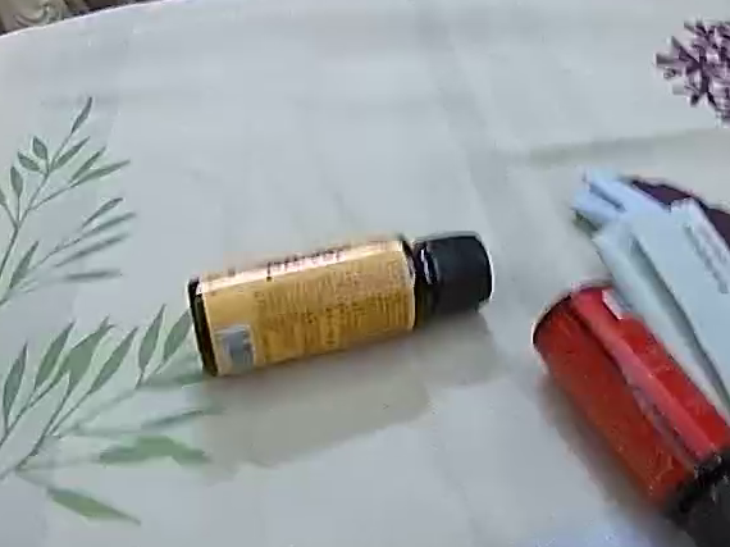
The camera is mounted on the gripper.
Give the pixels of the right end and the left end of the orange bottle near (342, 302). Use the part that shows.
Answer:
(491, 270) and (195, 338)
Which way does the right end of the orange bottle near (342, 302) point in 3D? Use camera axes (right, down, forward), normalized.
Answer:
(0.95, -0.20, 0.23)
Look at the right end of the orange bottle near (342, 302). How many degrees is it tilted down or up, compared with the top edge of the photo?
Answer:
Up by 13 degrees.
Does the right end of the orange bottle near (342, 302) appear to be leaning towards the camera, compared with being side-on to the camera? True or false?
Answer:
False.
